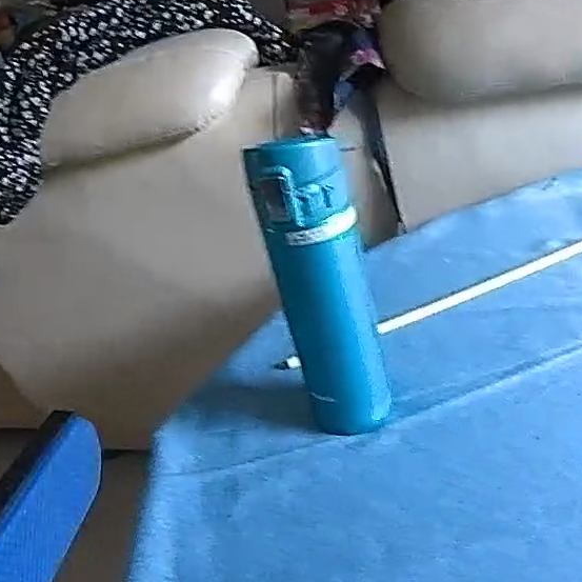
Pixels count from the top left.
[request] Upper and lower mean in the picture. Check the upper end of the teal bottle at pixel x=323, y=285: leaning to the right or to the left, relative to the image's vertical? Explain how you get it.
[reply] Ends: upper x=285, y=137; lower x=362, y=433
Result: Left.
